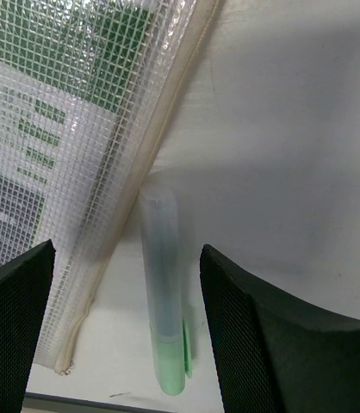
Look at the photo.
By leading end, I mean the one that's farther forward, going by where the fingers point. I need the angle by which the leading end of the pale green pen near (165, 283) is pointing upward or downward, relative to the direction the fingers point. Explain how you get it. Ends: upper (156, 183); lower (175, 395)
Axis, lower to upper (right, down, forward): x=-0.06, y=-0.92, z=-0.39
Fingers: x=-0.06, y=-0.77, z=0.64
Result: upward by 62°
